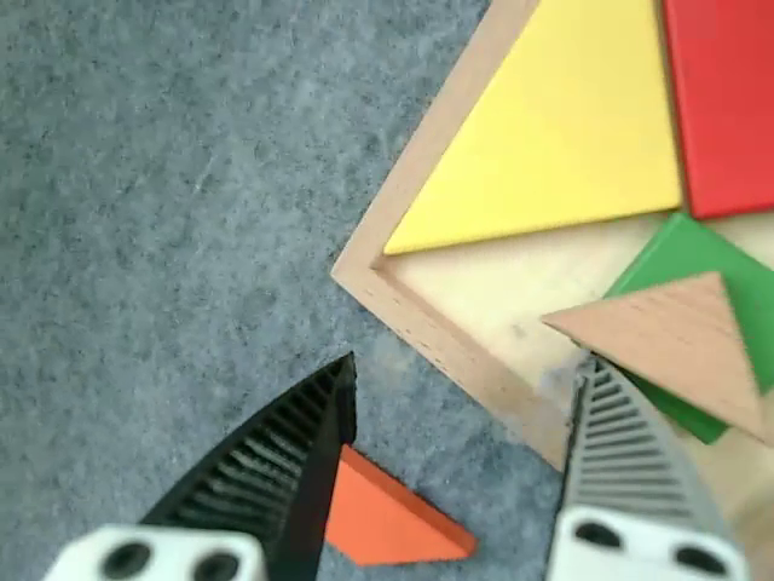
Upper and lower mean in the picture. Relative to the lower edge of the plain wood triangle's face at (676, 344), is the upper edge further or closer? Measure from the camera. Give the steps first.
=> Normal (right, down, forward): x=-0.25, y=-0.27, z=-0.93
Result: Further
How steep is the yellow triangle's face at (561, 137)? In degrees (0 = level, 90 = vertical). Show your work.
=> Normal (right, down, forward): x=-0.43, y=0.10, z=-0.90
Up: x=-0.42, y=0.11, z=-0.90
Result: 1 degree
